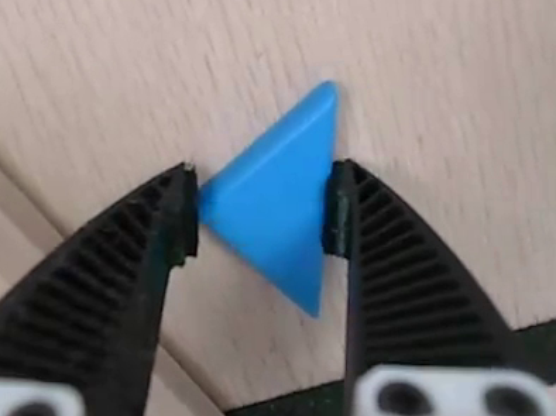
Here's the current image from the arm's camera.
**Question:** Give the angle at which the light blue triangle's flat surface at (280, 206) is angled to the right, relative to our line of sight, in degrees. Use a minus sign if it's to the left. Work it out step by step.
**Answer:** Normal (right, down, forward): [0.10, 0.48, -0.87]
Result: 7

